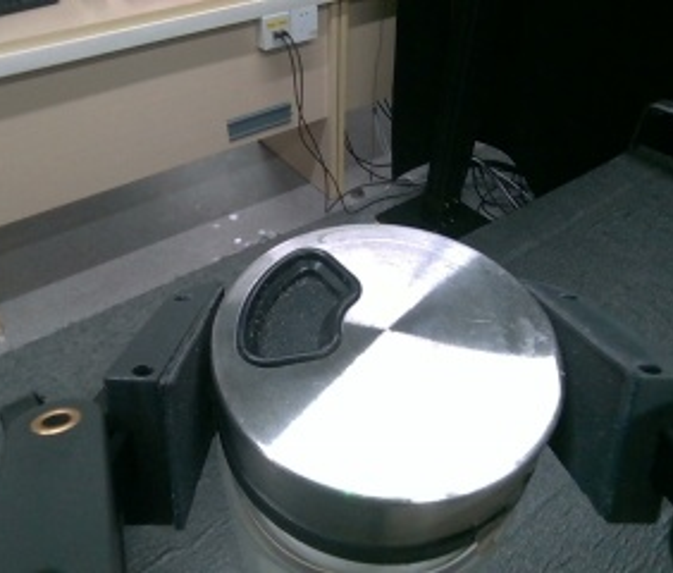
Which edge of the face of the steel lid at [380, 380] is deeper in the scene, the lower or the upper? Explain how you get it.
Normal (right, down, forward): (0.02, -0.68, -0.73)
Result: the upper edge
